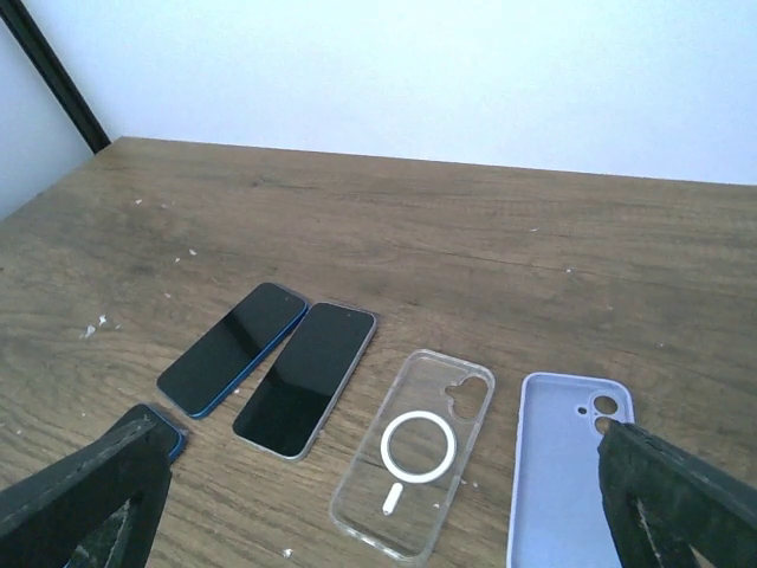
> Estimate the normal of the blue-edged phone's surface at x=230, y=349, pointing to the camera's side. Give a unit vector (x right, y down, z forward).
x=-0.17, y=-0.68, z=-0.71
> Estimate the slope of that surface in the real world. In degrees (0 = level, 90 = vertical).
1°
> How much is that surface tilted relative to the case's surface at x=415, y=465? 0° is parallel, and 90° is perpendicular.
1°
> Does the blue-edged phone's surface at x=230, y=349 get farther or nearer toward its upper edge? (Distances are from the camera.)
farther
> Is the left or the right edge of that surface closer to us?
right
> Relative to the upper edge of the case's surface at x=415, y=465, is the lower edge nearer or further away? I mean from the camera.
nearer
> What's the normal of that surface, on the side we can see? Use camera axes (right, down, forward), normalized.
x=-0.17, y=-0.69, z=-0.70
